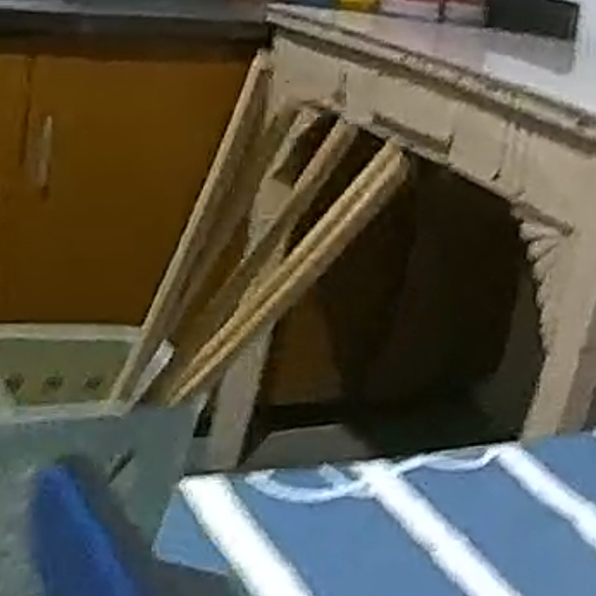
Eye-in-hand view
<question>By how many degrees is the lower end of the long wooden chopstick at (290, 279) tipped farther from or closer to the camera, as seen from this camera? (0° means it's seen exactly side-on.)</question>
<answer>14 deg farther</answer>
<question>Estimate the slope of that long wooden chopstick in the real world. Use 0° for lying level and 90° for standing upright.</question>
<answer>58 deg</answer>
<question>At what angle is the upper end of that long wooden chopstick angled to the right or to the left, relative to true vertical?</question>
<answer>32 deg right</answer>
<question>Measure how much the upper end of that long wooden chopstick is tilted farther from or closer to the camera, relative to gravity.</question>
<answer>2 deg farther</answer>
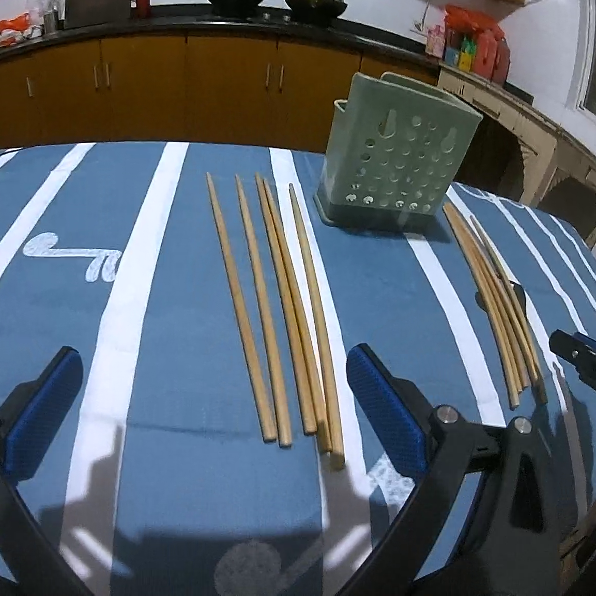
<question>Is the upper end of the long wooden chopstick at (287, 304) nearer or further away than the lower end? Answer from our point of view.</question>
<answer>further away</answer>
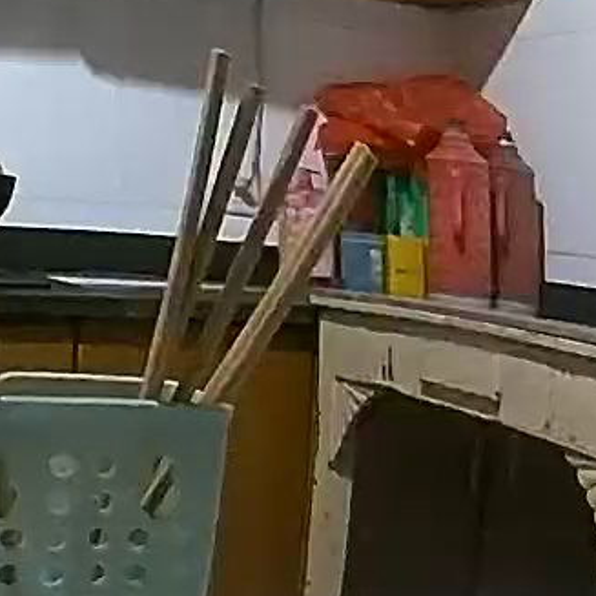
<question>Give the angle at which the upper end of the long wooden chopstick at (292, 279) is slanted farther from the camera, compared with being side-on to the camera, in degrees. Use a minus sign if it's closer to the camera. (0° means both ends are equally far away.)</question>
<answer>-2</answer>
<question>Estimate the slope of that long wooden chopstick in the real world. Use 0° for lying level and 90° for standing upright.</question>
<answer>60 deg</answer>
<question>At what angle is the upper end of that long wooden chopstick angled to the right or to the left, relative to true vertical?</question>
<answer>30 deg right</answer>
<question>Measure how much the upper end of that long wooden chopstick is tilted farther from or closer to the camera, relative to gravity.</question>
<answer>2 deg closer</answer>
